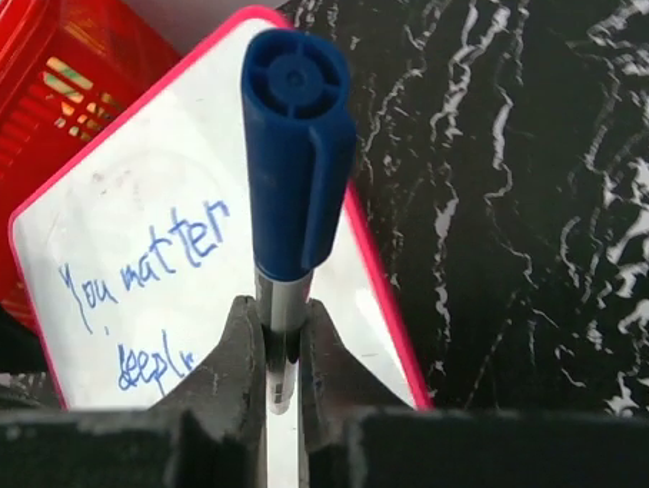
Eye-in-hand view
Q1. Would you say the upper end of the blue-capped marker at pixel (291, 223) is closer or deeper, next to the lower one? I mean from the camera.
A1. closer

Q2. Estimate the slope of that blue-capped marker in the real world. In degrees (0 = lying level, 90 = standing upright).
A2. 43°

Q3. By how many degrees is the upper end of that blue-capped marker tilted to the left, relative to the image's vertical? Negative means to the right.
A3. -5

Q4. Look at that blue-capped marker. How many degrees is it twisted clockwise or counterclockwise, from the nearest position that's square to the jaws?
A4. CW by 3°

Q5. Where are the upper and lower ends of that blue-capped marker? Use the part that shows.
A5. (309, 30) and (274, 412)

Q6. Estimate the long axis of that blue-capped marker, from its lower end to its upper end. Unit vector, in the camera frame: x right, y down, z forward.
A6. [0.10, -0.50, -0.86]

